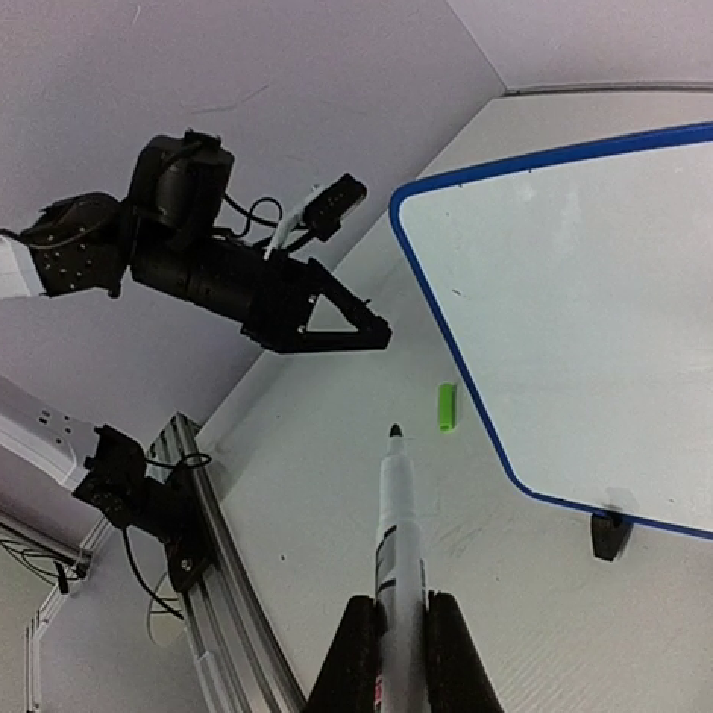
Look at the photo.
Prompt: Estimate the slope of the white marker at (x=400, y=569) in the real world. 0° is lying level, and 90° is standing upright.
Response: 14 degrees

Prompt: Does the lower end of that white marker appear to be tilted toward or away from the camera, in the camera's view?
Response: Toward the camera

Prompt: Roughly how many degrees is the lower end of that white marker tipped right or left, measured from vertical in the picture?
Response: 2 degrees right

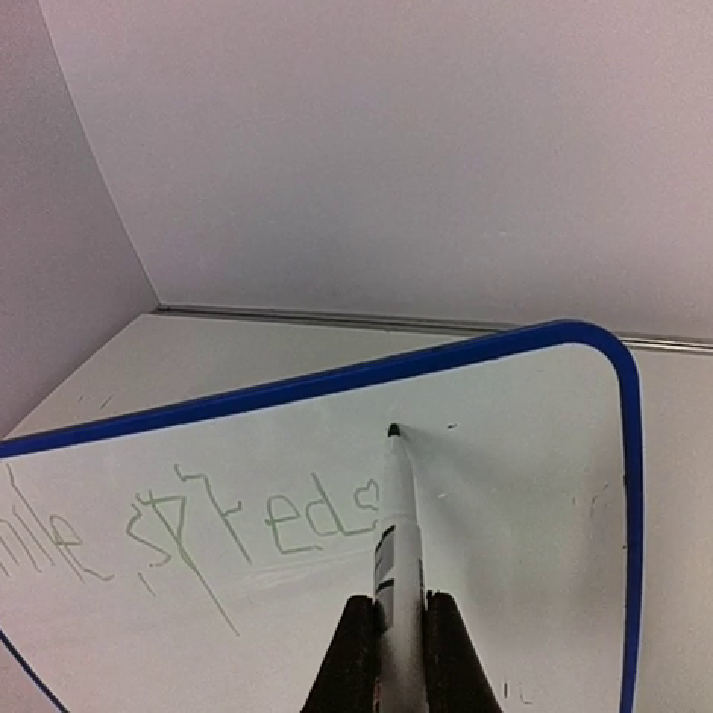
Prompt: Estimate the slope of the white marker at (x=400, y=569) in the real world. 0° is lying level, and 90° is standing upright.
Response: 16 degrees

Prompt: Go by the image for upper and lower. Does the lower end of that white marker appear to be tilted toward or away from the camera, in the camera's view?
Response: Toward the camera

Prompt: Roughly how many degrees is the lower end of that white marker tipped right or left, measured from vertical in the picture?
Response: 2 degrees right

